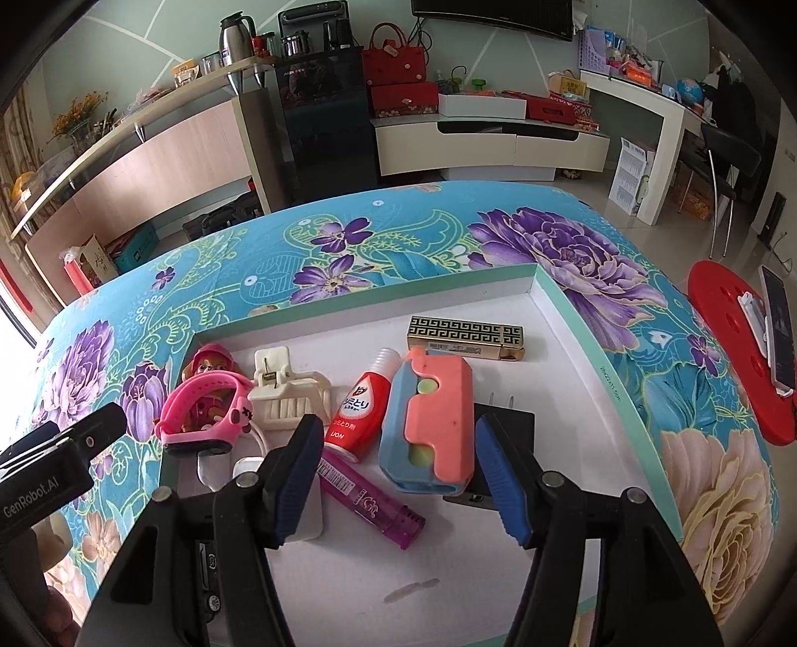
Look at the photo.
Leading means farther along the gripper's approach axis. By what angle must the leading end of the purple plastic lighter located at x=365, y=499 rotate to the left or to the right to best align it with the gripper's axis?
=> Turn it 57 degrees right
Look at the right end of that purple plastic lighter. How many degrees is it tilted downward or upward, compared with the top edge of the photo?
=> 37 degrees down
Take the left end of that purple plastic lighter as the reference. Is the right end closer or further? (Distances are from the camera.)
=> Closer
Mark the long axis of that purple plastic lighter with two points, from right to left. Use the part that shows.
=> x=417, y=536 and x=315, y=459
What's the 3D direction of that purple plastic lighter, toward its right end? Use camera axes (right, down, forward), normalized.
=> x=0.80, y=0.40, z=-0.44
